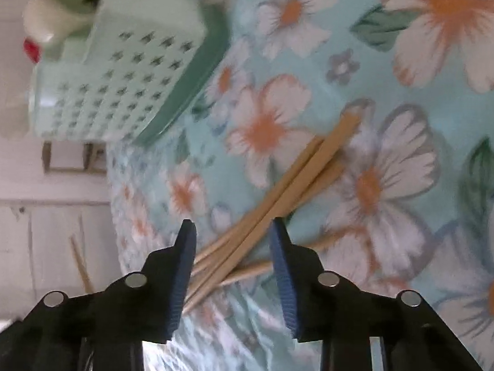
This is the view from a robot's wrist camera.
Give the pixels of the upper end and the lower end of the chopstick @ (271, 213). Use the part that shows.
(351, 109) and (183, 310)
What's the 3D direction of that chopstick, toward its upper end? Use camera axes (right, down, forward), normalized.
[0.47, -0.68, -0.56]
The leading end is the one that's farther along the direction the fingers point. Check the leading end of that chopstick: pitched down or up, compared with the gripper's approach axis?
down
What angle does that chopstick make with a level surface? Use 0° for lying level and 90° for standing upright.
1 deg
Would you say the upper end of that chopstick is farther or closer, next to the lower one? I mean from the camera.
closer
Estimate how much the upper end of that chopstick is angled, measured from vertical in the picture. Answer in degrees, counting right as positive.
40
